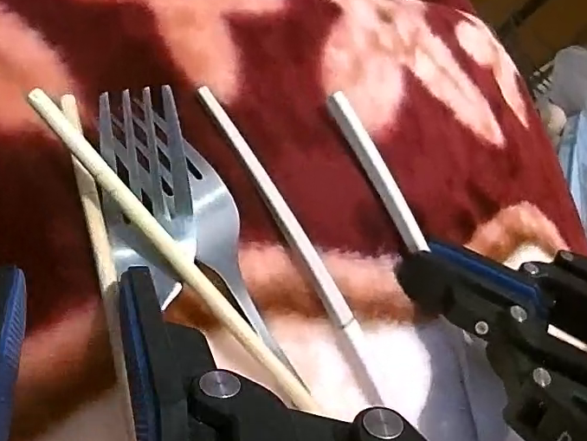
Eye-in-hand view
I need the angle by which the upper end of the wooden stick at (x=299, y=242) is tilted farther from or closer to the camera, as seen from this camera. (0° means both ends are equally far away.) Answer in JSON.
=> {"direction": "closer", "degrees": 7}
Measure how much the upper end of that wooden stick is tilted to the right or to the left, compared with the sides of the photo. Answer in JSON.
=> {"direction": "left", "degrees": 30}
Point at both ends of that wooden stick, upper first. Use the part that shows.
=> (x=201, y=86) and (x=385, y=402)
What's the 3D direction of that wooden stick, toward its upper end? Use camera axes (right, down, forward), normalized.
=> (-0.53, -0.85, -0.07)
